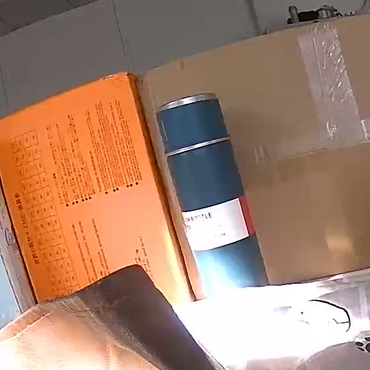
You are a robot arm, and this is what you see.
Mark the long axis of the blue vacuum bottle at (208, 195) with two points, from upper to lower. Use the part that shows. (184, 98) and (233, 292)
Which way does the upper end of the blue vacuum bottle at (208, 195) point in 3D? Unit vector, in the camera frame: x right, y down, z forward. [-0.25, -0.97, -0.04]
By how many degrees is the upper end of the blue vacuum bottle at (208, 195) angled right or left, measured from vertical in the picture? 14° left
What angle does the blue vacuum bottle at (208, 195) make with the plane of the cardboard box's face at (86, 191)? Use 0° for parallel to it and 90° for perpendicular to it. 1°
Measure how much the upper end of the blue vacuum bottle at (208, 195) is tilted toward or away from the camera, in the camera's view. 4° toward
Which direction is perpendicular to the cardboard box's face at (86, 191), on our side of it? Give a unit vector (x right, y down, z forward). [-0.19, 0.06, -0.98]
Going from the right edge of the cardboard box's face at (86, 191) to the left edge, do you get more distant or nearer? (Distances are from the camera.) more distant
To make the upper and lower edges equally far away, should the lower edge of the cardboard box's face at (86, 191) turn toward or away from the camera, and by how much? turn it 5° toward the camera
